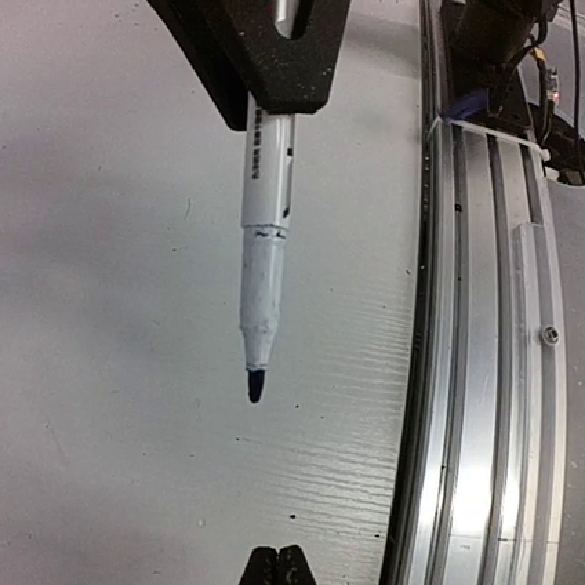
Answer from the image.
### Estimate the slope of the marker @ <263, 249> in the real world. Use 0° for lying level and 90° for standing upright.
30 degrees

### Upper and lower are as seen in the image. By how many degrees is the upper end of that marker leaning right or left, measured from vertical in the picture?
3 degrees right

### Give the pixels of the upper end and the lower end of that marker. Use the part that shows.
<273, 97> and <255, 402>

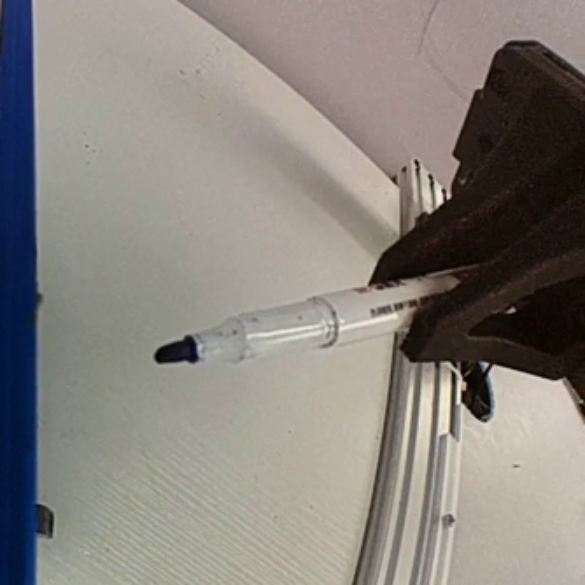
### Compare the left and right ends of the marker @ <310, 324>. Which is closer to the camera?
Left

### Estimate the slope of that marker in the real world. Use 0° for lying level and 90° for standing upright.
15 degrees

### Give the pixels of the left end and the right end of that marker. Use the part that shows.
<155, 360> and <465, 286>

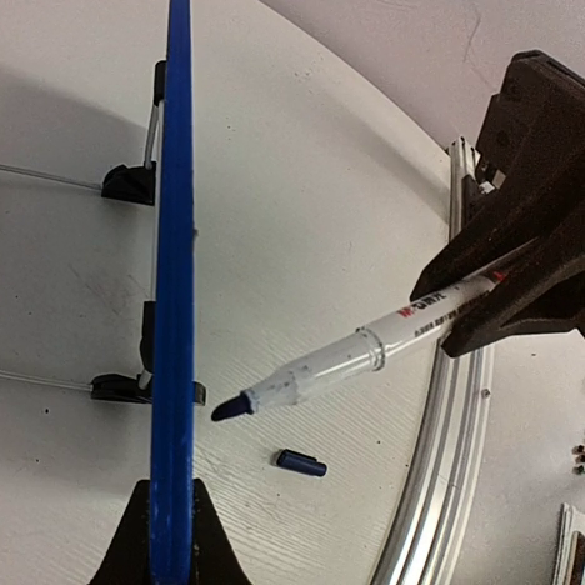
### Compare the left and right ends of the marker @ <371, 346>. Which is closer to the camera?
Left

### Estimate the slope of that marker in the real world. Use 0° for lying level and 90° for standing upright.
14 degrees

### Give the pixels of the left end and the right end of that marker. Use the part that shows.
<213, 420> and <522, 257>

